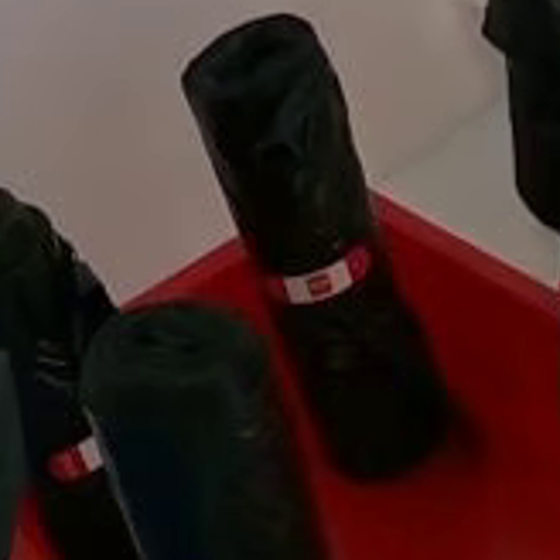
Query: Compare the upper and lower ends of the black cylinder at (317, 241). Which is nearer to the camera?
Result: upper
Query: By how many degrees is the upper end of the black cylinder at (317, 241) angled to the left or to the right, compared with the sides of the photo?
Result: left by 19 deg
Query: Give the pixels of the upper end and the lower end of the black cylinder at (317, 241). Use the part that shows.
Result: (243, 25) and (396, 472)
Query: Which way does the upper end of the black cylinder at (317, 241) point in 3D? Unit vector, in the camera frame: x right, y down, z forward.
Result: x=-0.28, y=-0.76, z=-0.58
